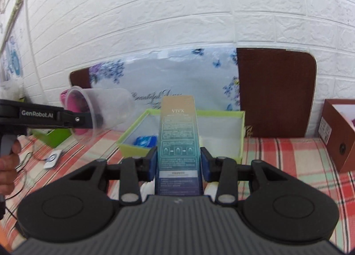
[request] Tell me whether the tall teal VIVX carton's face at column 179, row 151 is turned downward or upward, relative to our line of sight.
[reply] Up.
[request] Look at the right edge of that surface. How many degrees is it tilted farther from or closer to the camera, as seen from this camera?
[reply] Closer by 3°.
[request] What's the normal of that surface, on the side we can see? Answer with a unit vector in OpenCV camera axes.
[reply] x=-0.05, y=-0.65, z=-0.76
